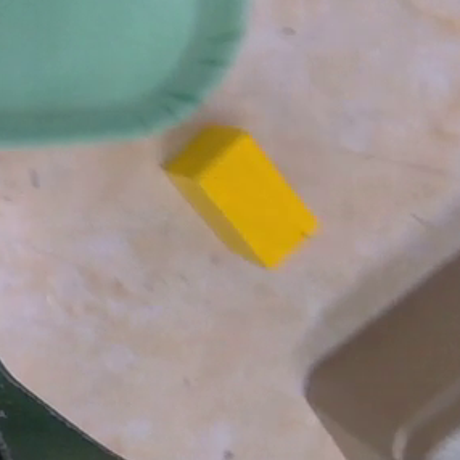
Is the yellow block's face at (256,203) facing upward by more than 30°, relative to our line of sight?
No.
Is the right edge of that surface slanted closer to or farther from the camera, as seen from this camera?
Farther.
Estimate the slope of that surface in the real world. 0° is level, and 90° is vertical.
2°.
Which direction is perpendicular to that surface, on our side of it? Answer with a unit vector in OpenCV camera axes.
[0.51, 0.25, -0.83]
